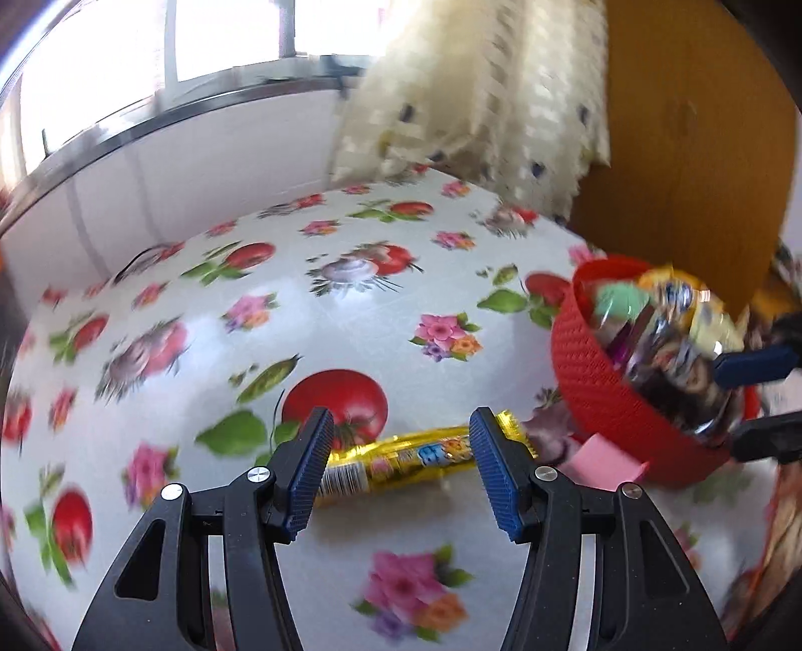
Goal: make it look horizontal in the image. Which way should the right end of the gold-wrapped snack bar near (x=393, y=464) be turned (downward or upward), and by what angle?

turn it down by 13°

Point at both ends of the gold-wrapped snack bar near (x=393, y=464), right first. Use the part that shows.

(x=472, y=442) and (x=312, y=480)

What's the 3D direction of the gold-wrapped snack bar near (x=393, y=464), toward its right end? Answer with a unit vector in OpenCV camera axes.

(0.97, -0.19, 0.18)

